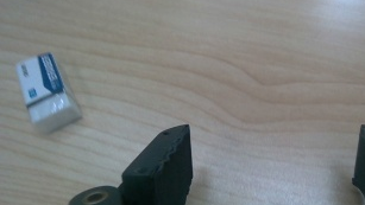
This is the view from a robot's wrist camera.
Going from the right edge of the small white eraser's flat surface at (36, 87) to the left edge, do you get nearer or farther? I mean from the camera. farther
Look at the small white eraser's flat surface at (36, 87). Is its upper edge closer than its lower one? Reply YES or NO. NO
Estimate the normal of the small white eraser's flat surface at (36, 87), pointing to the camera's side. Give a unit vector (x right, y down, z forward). x=-0.20, y=-0.60, z=-0.78
